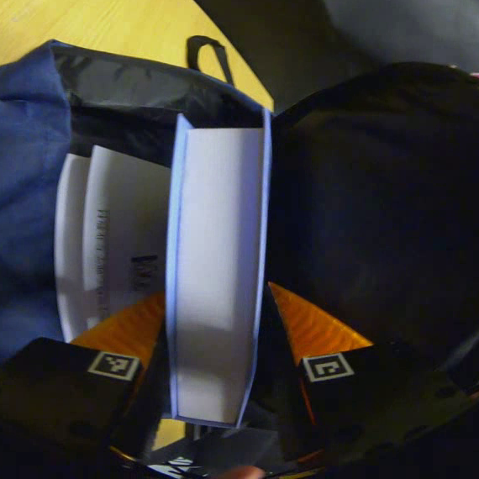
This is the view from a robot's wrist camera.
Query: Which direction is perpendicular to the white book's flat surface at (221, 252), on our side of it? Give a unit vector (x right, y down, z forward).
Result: x=-0.03, y=0.09, z=-1.00
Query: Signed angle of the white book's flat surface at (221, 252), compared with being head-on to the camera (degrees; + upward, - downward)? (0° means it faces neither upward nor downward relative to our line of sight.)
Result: -8
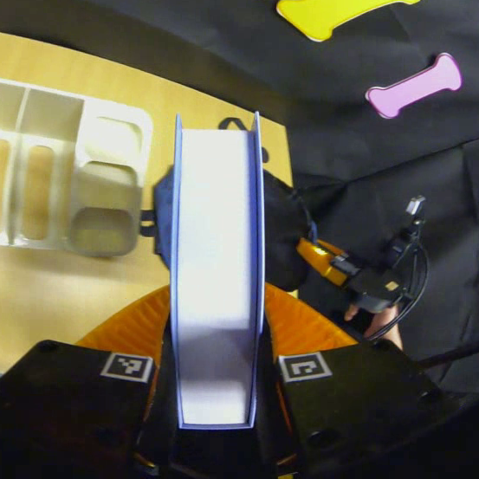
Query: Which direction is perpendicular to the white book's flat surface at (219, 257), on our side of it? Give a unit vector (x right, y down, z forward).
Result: x=0.08, y=0.00, z=-1.00
